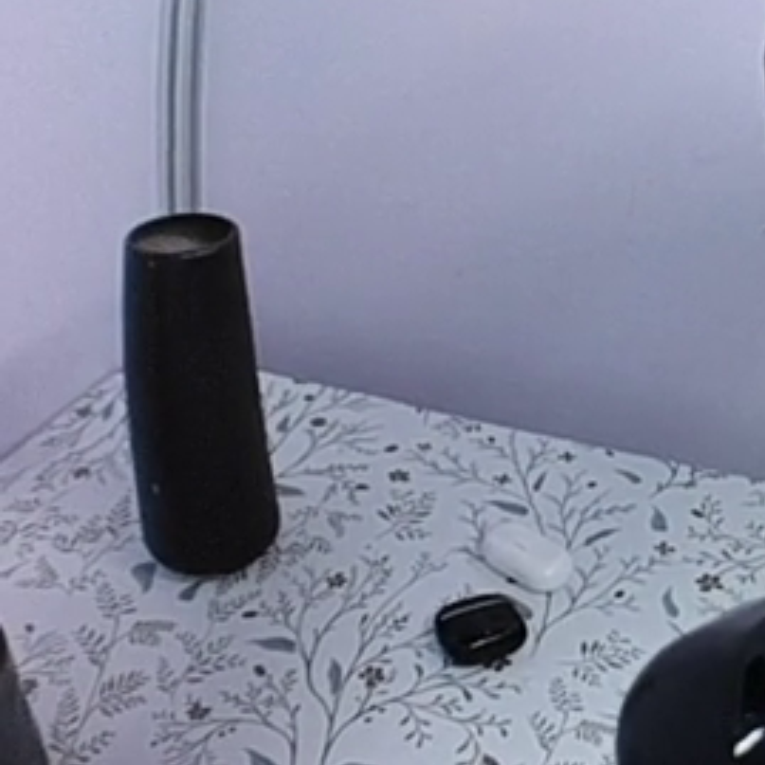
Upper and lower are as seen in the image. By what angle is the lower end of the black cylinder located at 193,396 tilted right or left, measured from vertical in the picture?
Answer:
6 deg right
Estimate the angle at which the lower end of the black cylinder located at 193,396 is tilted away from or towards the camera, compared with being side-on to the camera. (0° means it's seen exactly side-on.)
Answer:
26 deg away from the camera
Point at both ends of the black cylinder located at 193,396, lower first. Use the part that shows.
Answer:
220,574 and 181,215
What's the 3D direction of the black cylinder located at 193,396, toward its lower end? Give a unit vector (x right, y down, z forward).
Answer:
(0.02, 0.90, 0.43)
